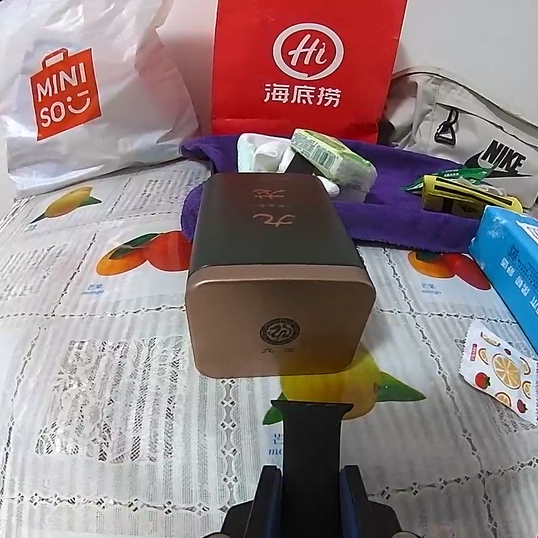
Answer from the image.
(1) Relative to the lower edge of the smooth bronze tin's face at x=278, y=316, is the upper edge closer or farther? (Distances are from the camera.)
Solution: closer
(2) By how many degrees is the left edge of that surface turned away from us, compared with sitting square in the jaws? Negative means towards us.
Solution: -10
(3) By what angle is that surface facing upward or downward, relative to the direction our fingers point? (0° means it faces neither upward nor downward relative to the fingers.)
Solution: 39° down
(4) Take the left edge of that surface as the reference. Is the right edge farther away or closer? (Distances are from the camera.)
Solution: farther away
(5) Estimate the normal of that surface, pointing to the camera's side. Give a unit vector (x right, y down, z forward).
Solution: (0.10, 0.56, -0.83)
